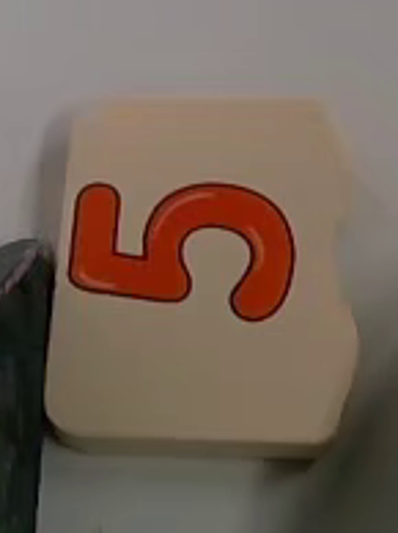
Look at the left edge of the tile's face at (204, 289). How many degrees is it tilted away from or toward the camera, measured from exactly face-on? Toward the camera by 2 deg.
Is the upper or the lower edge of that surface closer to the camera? The lower edge.
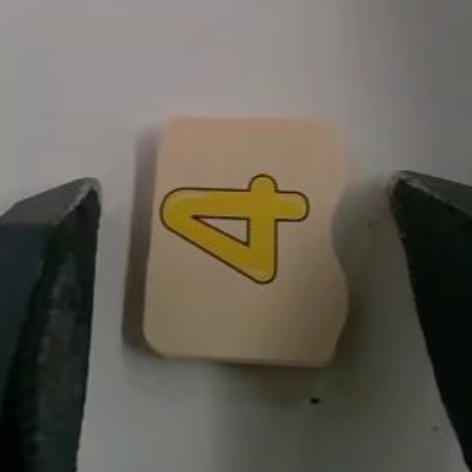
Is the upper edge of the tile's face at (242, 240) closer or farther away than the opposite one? Farther away.
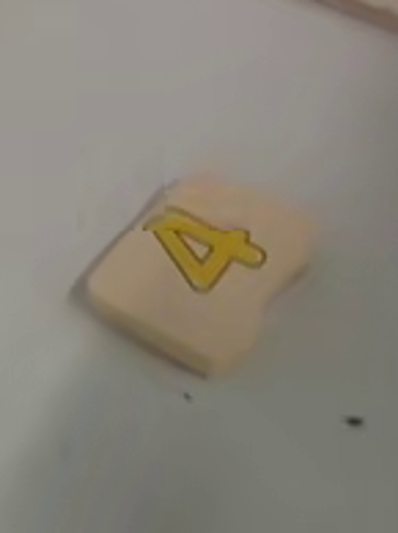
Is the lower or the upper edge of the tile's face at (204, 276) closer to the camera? The lower edge.
